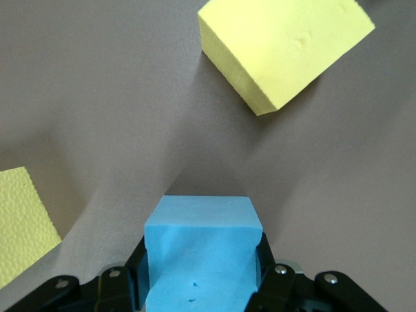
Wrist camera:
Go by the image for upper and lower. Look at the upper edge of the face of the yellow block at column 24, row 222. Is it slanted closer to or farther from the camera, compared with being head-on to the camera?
Farther from the camera.
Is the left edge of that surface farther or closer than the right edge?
Closer.
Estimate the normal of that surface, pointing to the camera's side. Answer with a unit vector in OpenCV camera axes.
x=0.92, y=-0.37, z=-0.09
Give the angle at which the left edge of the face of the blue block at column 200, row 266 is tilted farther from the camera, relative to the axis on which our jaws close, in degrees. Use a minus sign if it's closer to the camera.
-2
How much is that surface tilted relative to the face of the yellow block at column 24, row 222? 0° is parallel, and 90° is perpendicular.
87 deg.
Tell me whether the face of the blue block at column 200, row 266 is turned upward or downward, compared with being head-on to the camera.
Downward.
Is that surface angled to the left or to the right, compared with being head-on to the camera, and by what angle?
2 deg to the left.
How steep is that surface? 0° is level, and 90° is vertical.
1 deg.
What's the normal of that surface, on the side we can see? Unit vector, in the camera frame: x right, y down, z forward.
x=0.00, y=0.12, z=-0.99
